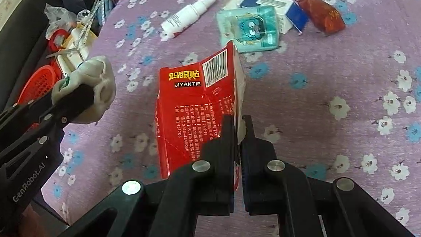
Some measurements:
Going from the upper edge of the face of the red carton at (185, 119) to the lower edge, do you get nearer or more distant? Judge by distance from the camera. nearer
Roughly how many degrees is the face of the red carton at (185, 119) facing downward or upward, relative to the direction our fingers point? 40 deg up
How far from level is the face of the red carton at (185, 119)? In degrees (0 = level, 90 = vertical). 20 deg
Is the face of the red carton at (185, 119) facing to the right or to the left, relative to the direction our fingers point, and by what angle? 2 deg right
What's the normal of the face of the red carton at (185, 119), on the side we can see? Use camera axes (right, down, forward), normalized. (-0.06, -0.19, -0.98)
